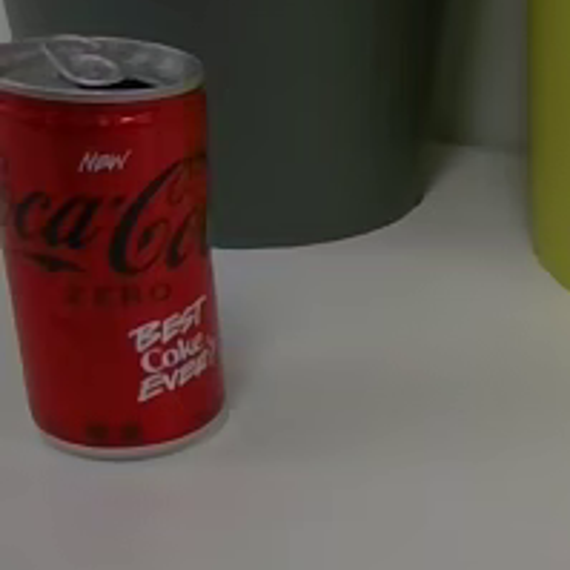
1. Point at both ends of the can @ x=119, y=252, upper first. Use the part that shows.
x=117, y=37 and x=122, y=457
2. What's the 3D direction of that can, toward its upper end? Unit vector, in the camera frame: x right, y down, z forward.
x=0.06, y=-0.92, z=-0.40
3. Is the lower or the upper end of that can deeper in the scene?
Lower.
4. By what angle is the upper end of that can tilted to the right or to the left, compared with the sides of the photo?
Left by 1°.
